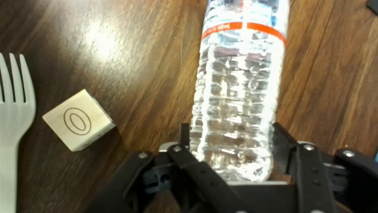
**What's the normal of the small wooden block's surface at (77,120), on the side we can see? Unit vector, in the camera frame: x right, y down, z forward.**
x=0.22, y=-0.12, z=-0.97

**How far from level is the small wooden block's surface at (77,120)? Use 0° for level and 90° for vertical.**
3 degrees.

